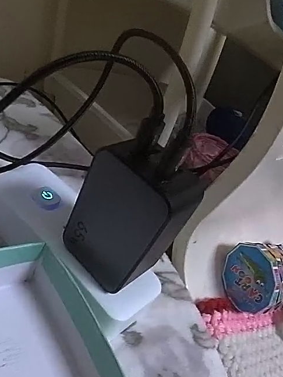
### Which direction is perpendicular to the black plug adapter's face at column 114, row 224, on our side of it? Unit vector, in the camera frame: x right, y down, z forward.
[-0.51, 0.29, -0.81]

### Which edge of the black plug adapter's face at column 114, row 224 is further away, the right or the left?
Left.

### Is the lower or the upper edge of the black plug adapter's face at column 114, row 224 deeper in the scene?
Lower.

